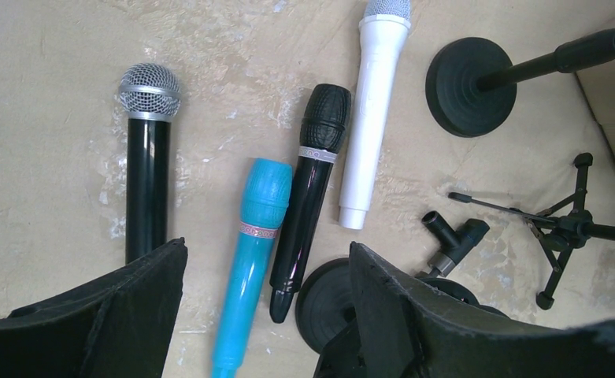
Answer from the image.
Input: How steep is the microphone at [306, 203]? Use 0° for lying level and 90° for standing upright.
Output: 5°.
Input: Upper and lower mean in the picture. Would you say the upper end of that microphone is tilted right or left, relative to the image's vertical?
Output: Right.
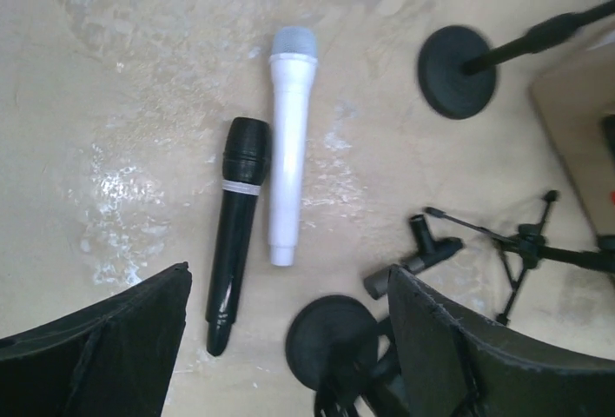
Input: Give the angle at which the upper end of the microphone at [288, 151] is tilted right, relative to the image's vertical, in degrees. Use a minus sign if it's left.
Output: 3
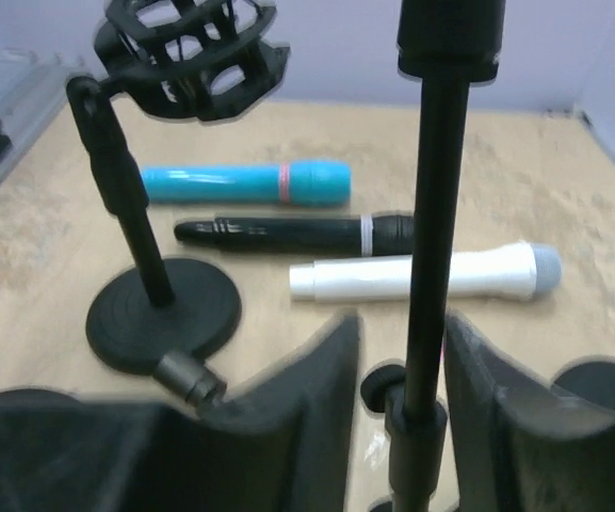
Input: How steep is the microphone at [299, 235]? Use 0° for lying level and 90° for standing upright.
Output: 6°.
